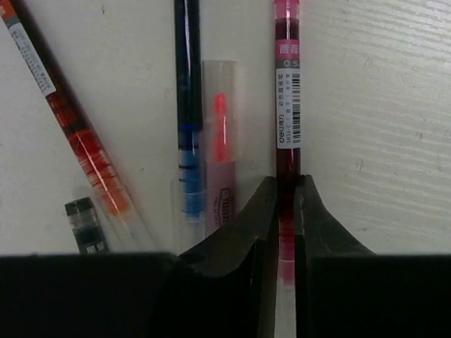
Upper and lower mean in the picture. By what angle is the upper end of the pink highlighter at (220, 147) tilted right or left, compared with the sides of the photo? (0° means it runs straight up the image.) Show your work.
Ends: upper (217, 61); lower (222, 235)
Result: left by 2°
